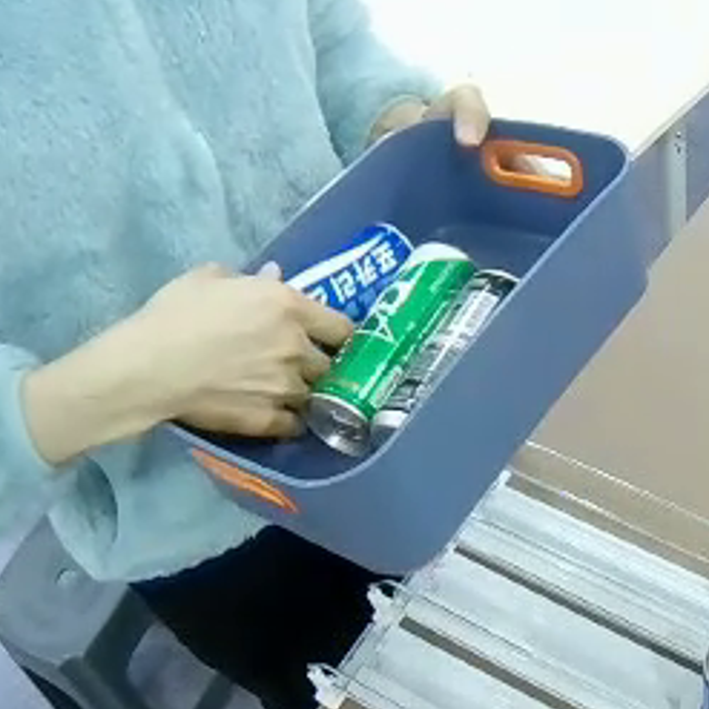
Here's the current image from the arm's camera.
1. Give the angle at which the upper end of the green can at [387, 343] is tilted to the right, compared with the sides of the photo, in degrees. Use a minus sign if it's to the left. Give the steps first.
Ends: upper [452, 246]; lower [325, 442]
Result: 33
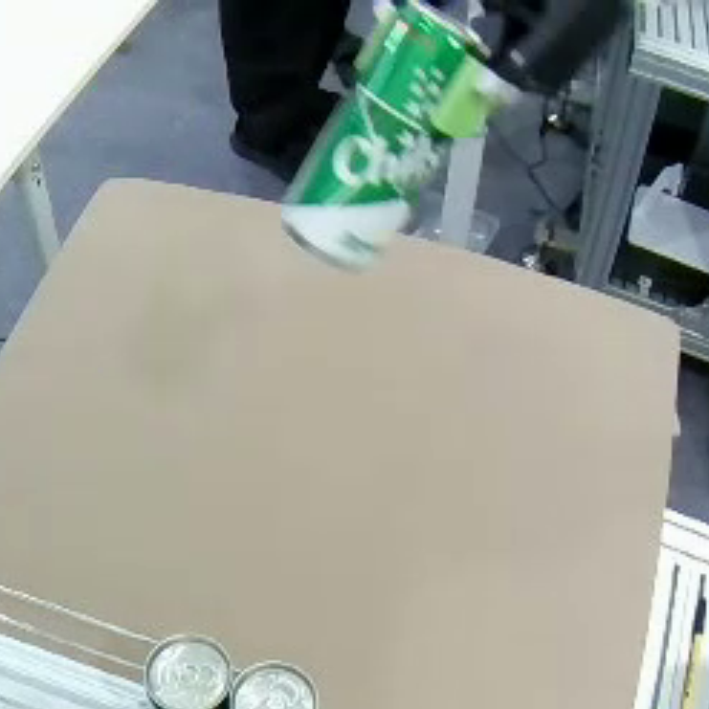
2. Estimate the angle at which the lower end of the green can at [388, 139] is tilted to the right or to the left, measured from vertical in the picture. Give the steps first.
Ends: lower [312, 251]; upper [464, 28]
Result: To the left by 34 deg.
